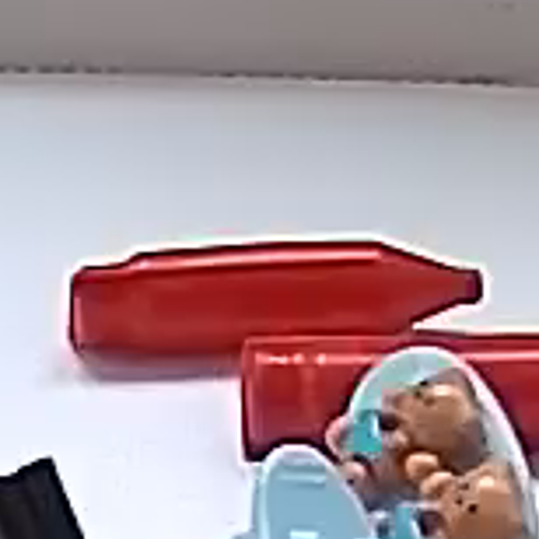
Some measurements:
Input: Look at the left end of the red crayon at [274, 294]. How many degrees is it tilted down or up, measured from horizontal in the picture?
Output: down by 4°
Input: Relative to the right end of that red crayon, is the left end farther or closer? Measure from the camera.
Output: closer
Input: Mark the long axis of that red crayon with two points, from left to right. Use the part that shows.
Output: [67, 308] and [481, 282]
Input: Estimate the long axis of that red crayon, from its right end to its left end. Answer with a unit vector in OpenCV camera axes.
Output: [-0.98, 0.06, -0.17]
